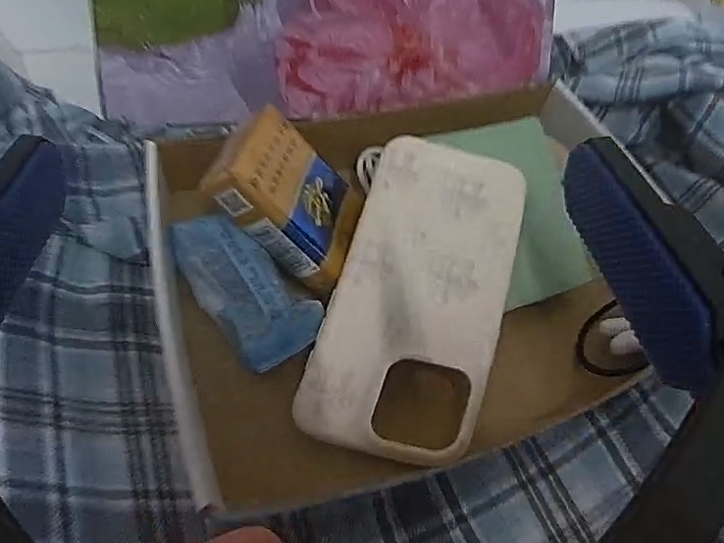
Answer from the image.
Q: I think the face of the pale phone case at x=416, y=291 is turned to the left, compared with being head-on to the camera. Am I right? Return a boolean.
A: False
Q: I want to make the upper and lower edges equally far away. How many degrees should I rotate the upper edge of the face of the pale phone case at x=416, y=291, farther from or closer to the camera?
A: Turn it 13° closer to the camera
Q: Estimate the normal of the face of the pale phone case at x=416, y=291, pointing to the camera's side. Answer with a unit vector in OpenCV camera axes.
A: [0.12, -0.25, -0.96]
